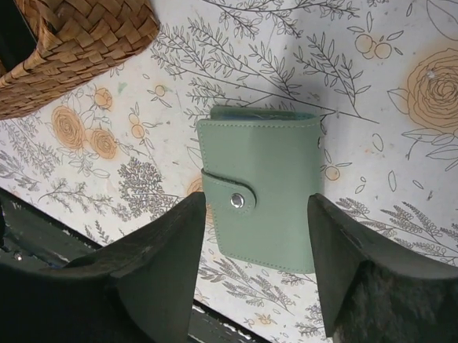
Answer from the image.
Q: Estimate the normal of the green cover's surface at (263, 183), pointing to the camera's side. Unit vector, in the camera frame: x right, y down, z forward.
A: x=-0.39, y=0.39, z=-0.83
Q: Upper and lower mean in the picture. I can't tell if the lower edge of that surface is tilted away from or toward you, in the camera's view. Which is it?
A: Away.
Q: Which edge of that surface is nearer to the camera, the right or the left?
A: Right.
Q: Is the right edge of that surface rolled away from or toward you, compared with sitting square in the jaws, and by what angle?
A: Toward by 18°.
